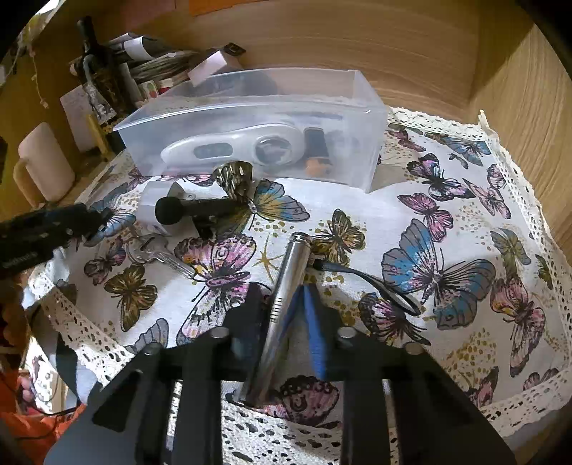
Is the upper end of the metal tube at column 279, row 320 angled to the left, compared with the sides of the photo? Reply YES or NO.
NO
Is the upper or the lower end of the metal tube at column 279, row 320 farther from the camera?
The upper end
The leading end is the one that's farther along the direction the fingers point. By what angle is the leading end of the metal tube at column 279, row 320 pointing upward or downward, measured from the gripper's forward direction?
39° upward
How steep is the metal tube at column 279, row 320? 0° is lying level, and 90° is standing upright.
1°
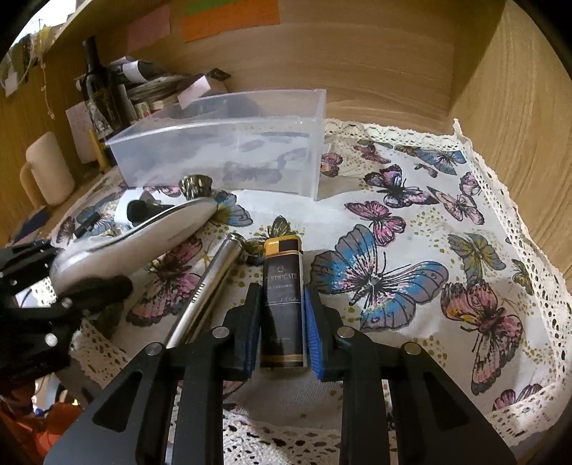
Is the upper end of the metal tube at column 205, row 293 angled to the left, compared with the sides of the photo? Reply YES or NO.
NO
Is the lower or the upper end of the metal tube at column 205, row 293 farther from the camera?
The upper end
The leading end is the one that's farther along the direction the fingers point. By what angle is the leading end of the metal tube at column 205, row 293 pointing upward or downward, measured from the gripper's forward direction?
33° upward
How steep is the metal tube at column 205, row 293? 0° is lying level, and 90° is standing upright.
1°
